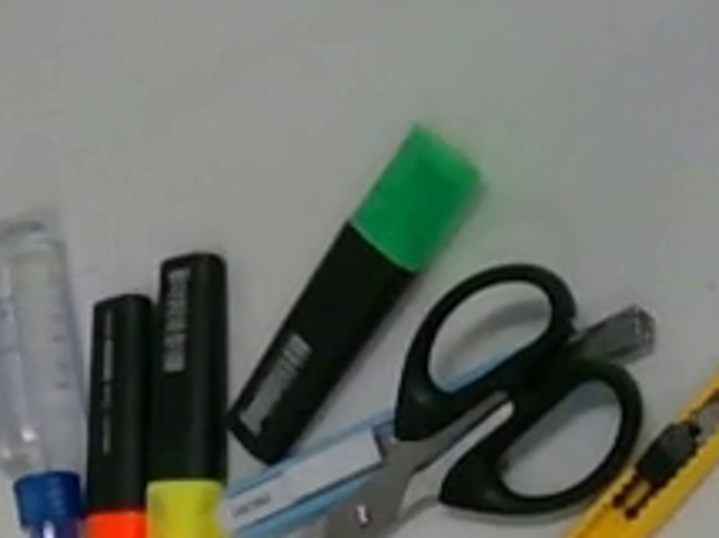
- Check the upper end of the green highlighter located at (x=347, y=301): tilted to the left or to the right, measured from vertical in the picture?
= To the right.
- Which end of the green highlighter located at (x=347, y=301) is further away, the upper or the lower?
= The lower end.
